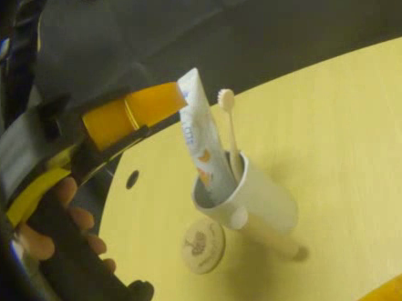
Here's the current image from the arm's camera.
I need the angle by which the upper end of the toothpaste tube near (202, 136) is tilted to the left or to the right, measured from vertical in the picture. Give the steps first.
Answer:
Ends: upper (188, 70); lower (224, 201)
Result: 16° left
